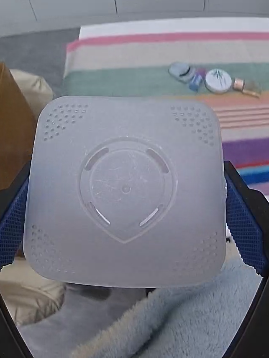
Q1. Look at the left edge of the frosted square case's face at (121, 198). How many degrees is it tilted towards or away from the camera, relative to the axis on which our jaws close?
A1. 1 degree away

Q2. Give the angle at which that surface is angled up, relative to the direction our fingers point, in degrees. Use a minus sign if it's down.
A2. 38

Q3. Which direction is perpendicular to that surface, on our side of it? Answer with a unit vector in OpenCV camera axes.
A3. [0.02, -0.07, -1.00]

